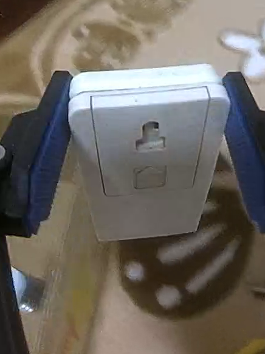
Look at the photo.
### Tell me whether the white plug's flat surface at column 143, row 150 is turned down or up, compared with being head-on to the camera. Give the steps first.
Normal (right, down, forward): [0.09, 0.79, -0.61]
Result: down

